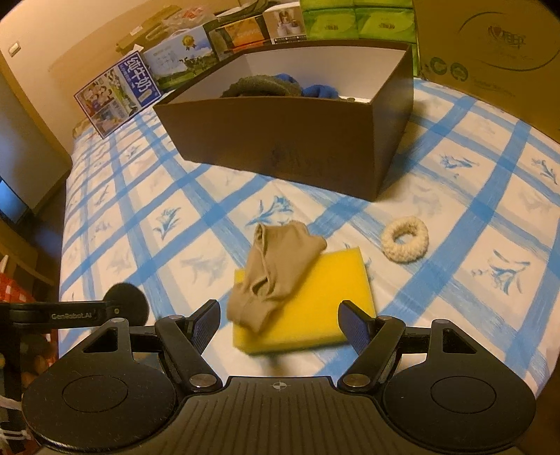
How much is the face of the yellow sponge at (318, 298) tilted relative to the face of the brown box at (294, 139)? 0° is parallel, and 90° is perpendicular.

89 deg.

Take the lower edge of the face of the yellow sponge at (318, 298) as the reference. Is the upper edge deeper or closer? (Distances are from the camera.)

Deeper.

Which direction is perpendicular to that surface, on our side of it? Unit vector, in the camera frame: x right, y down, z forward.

x=-0.24, y=-0.58, z=-0.78

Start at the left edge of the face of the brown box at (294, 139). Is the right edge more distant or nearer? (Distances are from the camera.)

Nearer.

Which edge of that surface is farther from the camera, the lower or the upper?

The lower edge.

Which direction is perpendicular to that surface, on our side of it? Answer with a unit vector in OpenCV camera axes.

x=-0.51, y=0.75, z=-0.42

